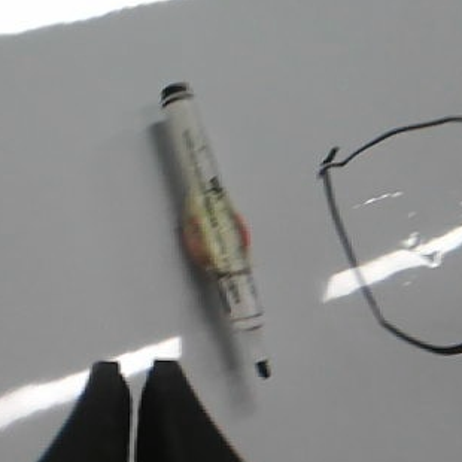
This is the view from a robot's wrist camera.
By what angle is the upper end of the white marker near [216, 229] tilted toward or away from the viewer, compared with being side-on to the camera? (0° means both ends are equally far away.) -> Away from the viewer by 9°.
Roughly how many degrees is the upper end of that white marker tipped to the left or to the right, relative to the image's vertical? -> To the left by 18°.
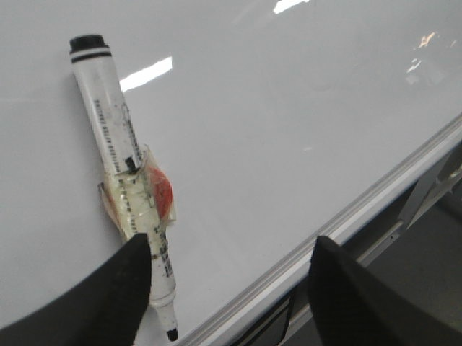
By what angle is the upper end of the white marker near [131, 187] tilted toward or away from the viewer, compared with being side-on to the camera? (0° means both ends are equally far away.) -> Toward the viewer by 14°.
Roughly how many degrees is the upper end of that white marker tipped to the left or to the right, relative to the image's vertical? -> To the left by 19°.
